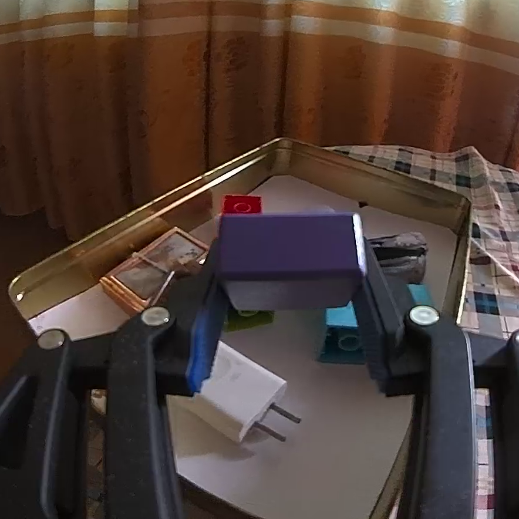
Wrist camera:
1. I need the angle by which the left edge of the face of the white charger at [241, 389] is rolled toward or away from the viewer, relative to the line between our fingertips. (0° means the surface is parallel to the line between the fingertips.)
5 degrees toward the viewer.
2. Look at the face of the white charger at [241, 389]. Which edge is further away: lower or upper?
The upper edge.
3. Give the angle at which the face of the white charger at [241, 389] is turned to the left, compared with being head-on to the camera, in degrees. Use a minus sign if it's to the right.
-1
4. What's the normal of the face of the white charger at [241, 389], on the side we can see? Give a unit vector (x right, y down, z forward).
(0.06, -0.77, -0.63)
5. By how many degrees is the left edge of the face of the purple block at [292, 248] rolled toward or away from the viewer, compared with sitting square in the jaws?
0 degrees.
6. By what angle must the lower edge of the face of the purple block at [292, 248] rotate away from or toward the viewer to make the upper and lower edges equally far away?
Turn it 24 degrees away from the viewer.
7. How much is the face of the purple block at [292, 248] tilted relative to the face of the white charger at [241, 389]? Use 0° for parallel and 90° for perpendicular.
29 degrees.
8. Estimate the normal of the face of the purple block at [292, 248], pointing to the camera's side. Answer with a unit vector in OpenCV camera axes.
(-0.06, -0.38, -0.92)
